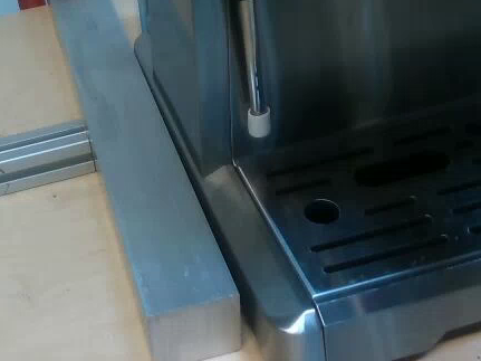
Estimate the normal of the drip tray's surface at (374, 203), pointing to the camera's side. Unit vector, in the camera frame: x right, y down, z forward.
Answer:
[-0.02, -0.76, -0.65]
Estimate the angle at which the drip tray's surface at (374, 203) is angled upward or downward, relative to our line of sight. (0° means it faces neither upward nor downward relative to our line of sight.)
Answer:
Up by 48 deg.
